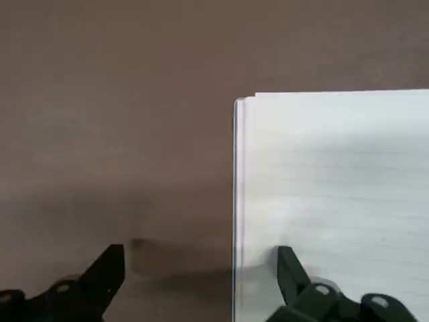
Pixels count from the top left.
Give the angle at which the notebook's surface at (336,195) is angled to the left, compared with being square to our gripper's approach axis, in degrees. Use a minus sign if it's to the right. 6
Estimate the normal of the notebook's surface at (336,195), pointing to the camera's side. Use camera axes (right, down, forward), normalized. (-0.13, 0.03, -0.99)
